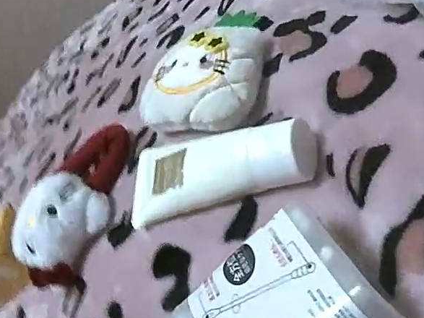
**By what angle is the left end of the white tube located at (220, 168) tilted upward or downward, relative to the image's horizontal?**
15° down

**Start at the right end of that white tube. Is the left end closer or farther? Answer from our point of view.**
farther

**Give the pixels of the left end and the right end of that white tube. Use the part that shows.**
(124, 196) and (317, 145)

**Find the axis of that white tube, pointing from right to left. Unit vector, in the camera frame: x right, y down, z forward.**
x=-0.76, y=0.21, z=0.62

